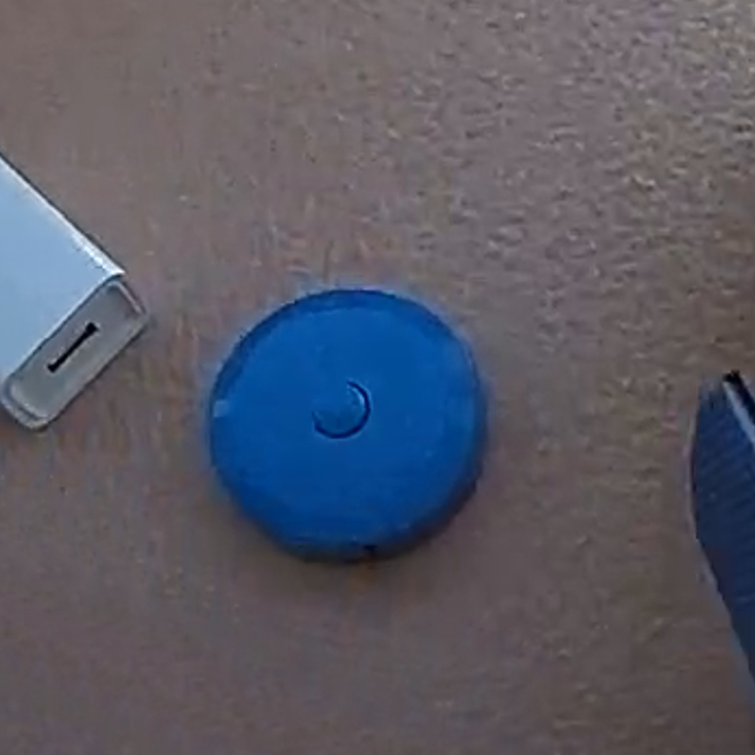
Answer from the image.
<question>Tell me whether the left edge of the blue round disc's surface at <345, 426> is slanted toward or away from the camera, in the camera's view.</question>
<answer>away from the camera</answer>
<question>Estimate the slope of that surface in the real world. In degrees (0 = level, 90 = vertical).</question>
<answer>1 deg</answer>
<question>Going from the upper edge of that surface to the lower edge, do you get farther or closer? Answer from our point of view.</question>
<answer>closer</answer>
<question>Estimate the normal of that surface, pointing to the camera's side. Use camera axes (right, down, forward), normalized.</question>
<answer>(-0.18, -0.34, -0.92)</answer>
